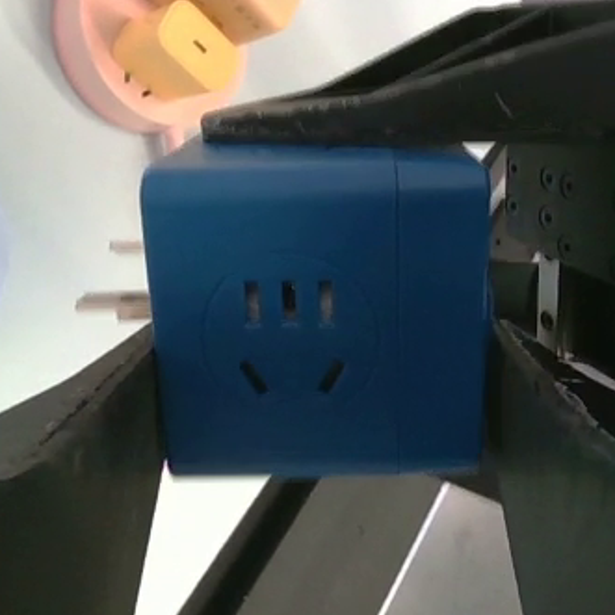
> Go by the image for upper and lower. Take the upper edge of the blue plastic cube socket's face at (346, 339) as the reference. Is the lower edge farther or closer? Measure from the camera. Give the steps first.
Normal (right, down, forward): (-0.04, 0.32, -0.95)
Result: farther
